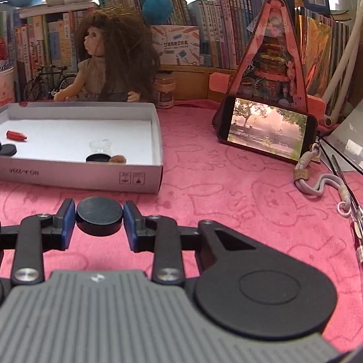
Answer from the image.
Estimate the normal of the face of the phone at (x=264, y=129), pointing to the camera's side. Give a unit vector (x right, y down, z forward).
[-0.30, 0.06, -0.95]
